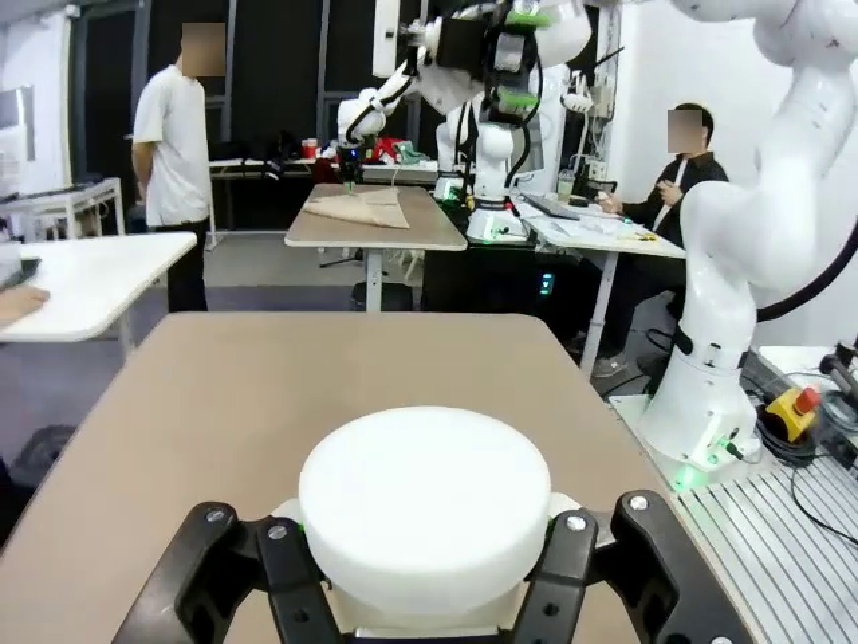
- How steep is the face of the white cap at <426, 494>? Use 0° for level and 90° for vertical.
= 5°
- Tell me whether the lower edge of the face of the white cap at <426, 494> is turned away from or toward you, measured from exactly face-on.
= toward me
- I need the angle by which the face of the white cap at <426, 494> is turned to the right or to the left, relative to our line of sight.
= to the left by 2°
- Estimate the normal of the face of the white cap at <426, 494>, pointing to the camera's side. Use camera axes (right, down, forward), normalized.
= [-0.03, -0.91, -0.41]
